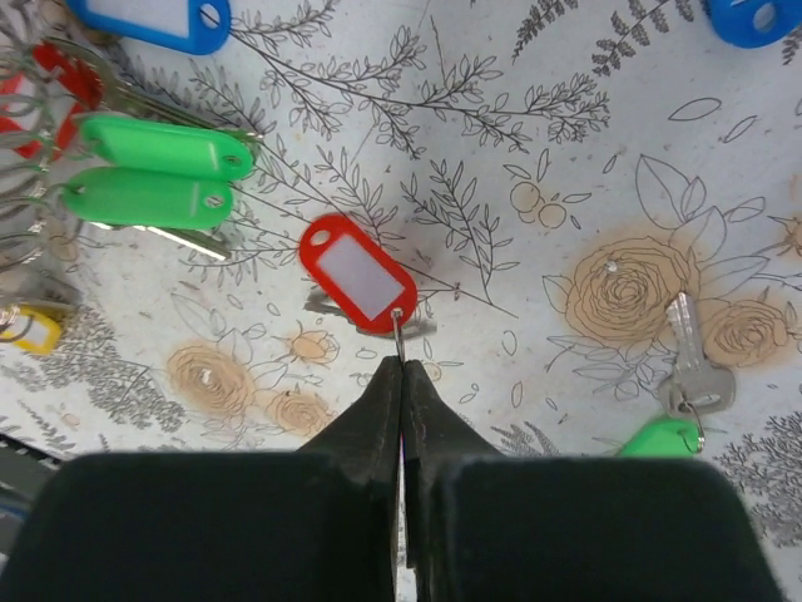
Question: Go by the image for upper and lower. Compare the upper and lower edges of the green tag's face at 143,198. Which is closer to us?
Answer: The lower edge.

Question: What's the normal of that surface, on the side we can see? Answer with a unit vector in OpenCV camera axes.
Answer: x=0.28, y=-0.21, z=-0.94

